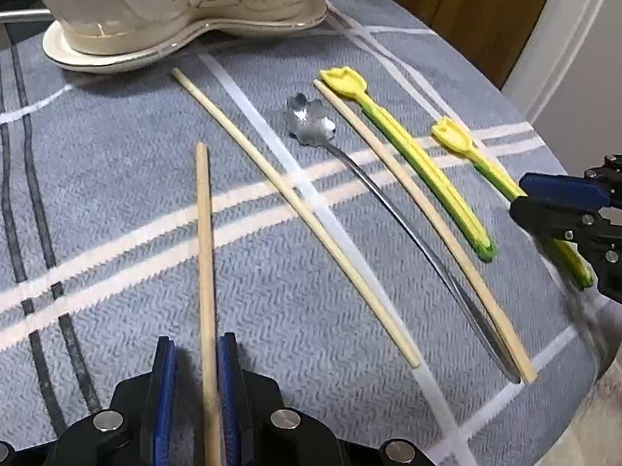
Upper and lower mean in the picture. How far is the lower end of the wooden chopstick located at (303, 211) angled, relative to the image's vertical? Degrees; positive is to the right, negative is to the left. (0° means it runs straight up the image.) 39
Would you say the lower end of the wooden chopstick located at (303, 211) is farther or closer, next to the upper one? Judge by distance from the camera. closer
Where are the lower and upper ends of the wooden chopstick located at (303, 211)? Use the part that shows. (417, 366) and (173, 68)
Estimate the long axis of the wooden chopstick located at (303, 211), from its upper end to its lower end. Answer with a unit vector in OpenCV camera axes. (0.60, 0.75, -0.26)
